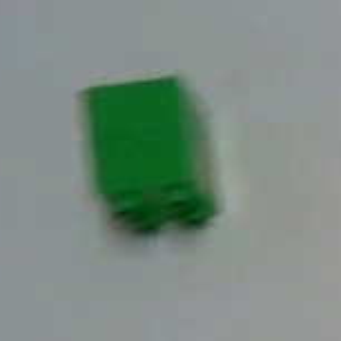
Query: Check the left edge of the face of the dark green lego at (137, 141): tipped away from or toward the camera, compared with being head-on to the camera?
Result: Away.
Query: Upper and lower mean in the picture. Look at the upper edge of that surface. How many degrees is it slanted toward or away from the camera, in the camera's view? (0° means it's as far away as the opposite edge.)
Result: Away by 25°.
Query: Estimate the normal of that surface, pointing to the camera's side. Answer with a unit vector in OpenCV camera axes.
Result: [-0.29, -0.37, -0.88]
